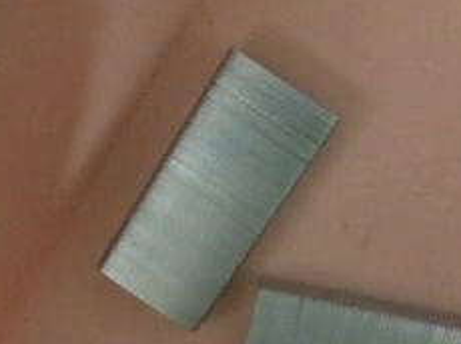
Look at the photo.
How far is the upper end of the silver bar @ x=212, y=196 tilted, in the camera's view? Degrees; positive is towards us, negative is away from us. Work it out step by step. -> Ends: upper x=281, y=78; lower x=148, y=305
Axis, lower to upper (right, down, forward): (0.51, -0.86, -0.04)
Result: 4
